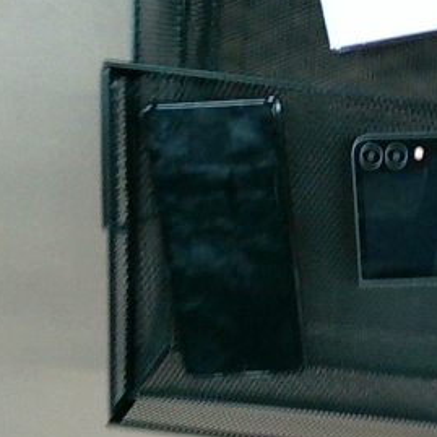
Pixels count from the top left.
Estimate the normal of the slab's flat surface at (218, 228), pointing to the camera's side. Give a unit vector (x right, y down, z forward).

(-0.29, 0.25, -0.92)

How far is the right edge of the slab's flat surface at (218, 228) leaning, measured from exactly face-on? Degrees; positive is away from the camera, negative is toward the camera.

-17

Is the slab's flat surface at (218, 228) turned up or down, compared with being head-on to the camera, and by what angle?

down by 16 degrees

